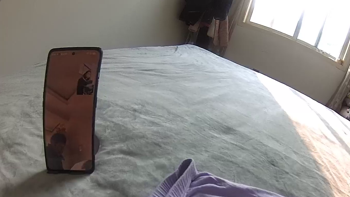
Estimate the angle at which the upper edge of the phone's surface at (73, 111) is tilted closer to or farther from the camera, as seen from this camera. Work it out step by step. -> Normal (right, down, forward): (0.24, 0.08, -0.97)
Result: 8 degrees closer
